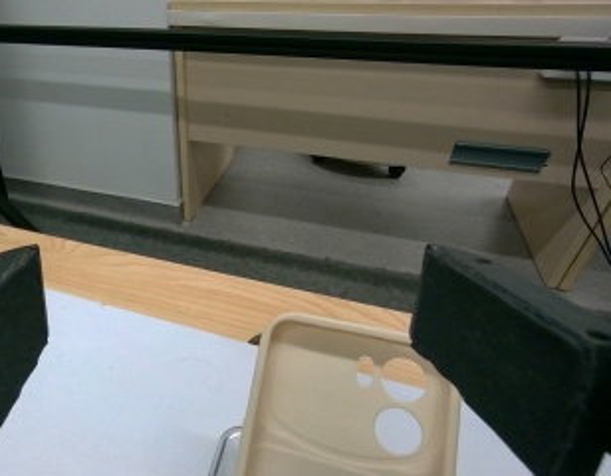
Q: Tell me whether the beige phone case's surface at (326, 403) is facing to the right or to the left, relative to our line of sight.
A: to the right
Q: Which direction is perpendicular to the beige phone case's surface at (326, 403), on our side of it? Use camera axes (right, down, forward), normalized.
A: [0.11, -0.27, -0.96]
